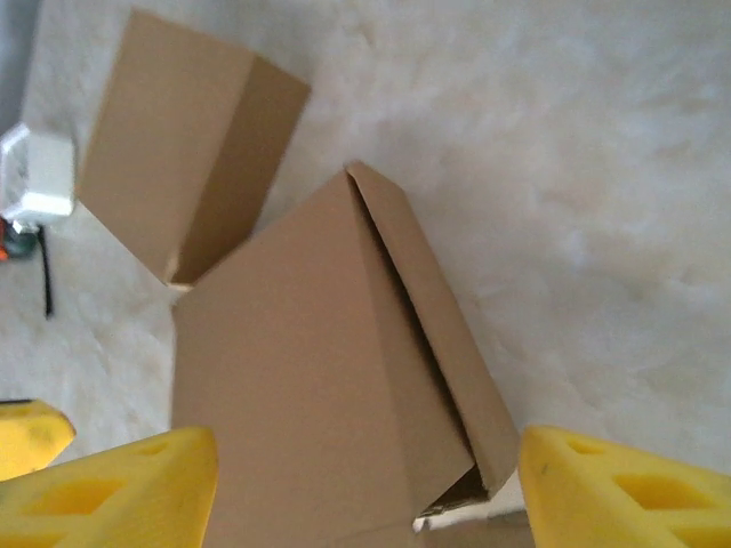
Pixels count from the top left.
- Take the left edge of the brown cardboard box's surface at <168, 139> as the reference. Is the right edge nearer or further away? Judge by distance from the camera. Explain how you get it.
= Normal (right, down, forward): (-0.54, -0.06, -0.84)
Result: Nearer.
